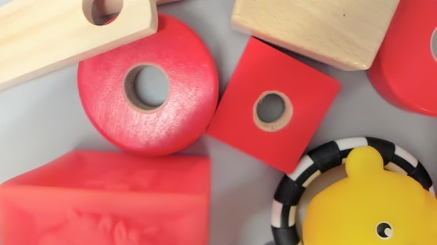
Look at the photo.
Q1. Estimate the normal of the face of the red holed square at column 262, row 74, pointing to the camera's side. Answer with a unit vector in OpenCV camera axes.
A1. x=0.00, y=0.14, z=-0.99

